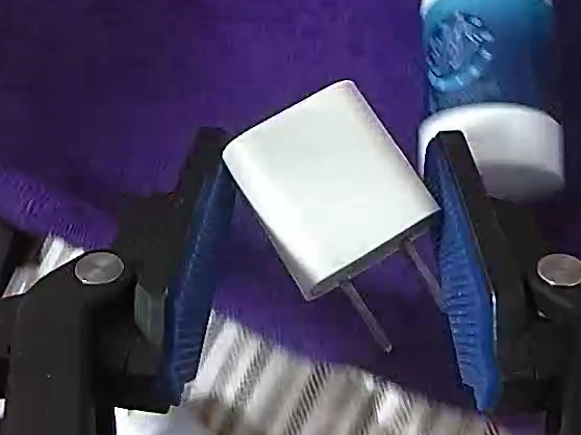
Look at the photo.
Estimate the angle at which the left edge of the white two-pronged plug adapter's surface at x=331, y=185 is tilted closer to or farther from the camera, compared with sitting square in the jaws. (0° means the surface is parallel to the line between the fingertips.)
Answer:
7° farther from the camera
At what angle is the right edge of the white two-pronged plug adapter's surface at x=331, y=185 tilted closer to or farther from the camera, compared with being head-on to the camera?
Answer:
6° closer to the camera
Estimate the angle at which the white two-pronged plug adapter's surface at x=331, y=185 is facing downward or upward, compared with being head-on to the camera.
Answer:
12° upward
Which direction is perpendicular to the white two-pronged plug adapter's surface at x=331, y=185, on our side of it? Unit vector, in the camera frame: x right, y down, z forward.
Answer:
x=-0.17, y=-0.15, z=-0.97
